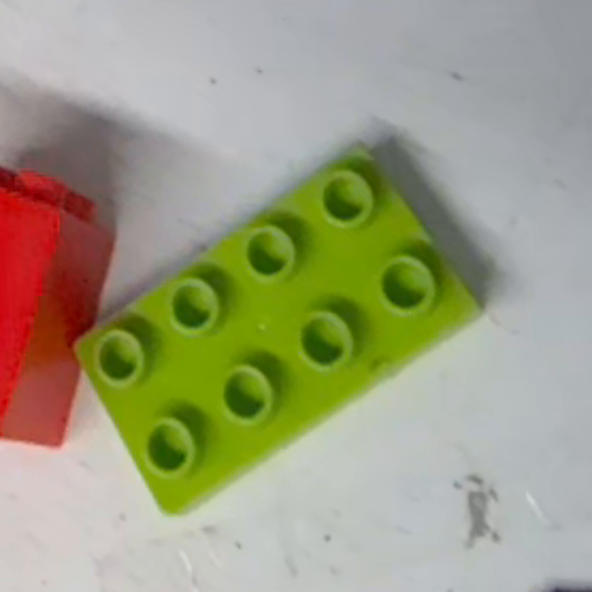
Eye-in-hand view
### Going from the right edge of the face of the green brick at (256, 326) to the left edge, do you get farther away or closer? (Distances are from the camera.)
Farther away.

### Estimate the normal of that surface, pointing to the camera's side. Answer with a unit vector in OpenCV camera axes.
[-0.20, -0.12, -0.97]

